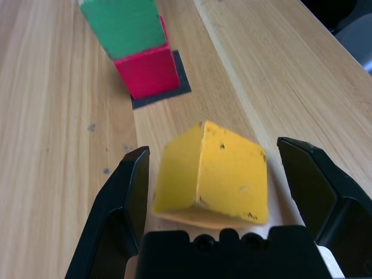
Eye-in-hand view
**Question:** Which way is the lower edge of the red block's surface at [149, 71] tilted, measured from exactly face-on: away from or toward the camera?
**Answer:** away

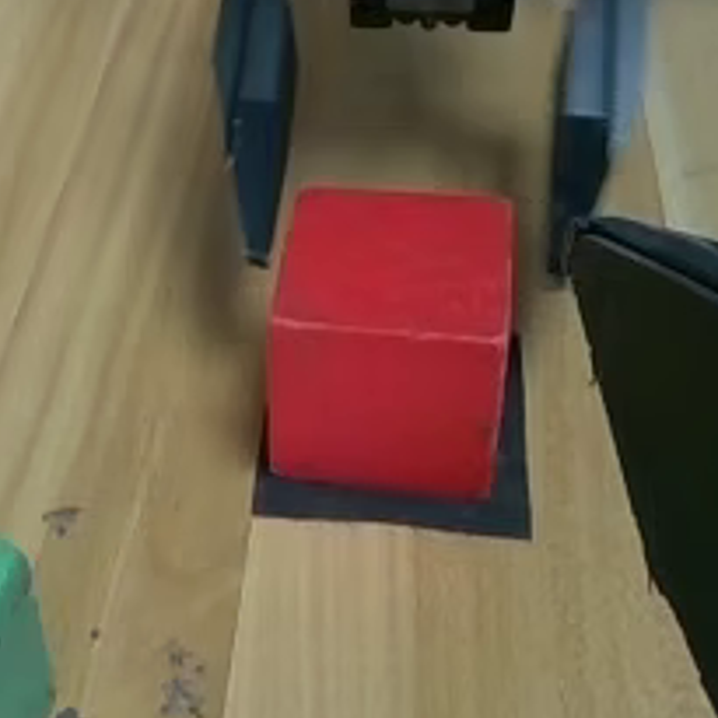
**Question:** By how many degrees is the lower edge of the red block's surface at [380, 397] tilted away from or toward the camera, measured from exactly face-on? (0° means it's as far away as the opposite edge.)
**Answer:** away by 41 degrees

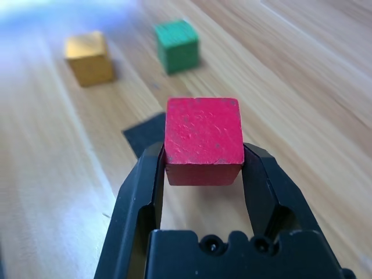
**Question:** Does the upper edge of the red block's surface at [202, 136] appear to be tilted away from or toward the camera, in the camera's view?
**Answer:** away

